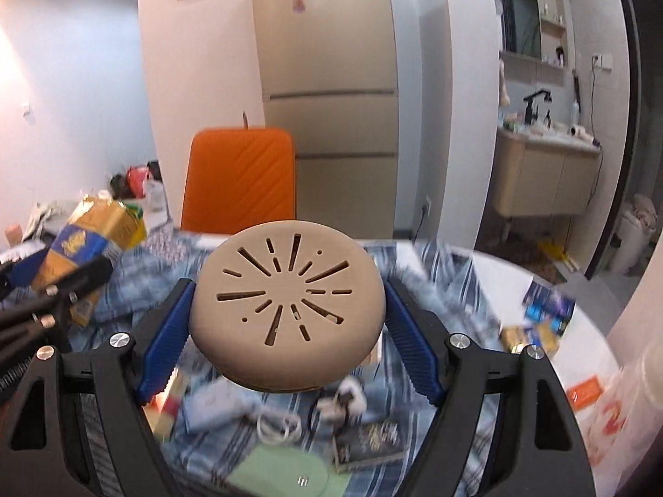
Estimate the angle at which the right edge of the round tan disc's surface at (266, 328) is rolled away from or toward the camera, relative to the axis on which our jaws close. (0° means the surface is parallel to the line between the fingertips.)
Toward the camera by 2 degrees.
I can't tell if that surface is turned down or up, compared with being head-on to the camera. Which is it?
Up.
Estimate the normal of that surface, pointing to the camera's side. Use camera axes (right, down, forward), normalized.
(0.07, -0.66, -0.75)
